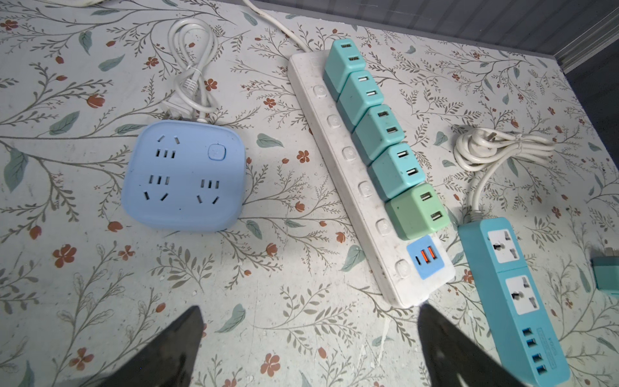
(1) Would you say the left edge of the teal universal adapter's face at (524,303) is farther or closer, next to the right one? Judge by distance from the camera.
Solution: closer
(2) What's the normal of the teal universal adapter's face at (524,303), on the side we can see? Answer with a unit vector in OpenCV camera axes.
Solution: x=0.21, y=-0.34, z=-0.92
